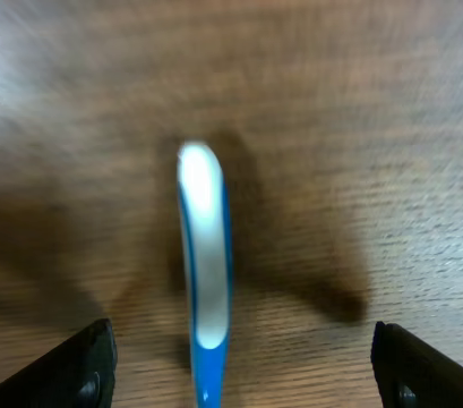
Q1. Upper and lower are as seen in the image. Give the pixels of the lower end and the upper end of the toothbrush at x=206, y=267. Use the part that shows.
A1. x=211, y=407 and x=202, y=142

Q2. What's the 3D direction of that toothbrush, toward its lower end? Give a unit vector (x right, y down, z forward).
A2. (0.00, 0.92, 0.40)

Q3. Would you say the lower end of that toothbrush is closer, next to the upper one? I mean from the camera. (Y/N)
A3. N

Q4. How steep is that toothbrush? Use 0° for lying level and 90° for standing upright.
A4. 3°

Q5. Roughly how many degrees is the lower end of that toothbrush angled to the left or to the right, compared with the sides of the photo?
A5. 2° right

